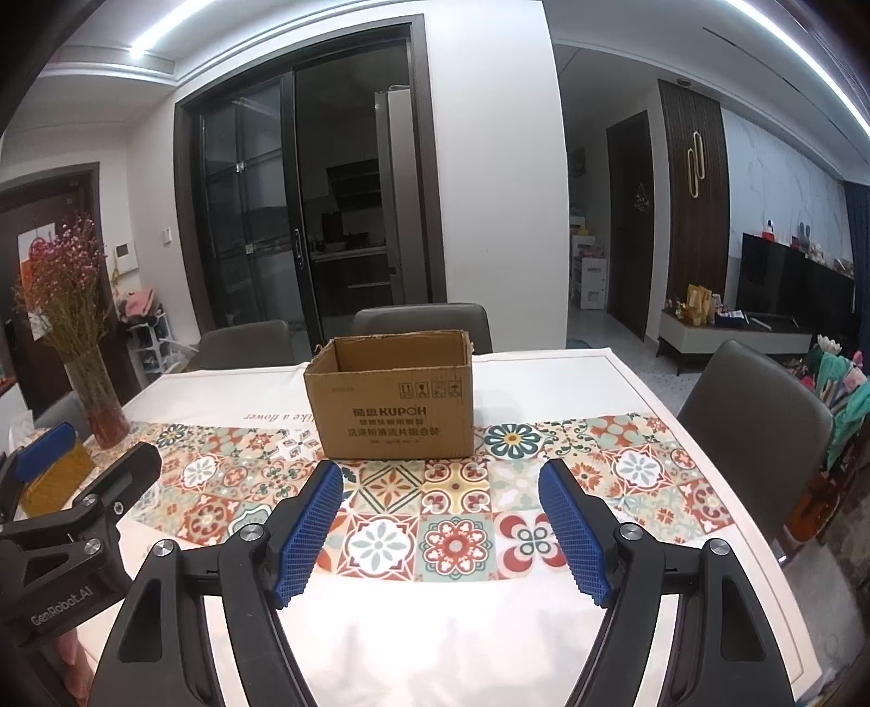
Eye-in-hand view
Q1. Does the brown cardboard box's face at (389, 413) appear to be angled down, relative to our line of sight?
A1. Yes.

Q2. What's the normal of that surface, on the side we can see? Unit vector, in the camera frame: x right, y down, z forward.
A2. (-0.05, 0.39, -0.92)

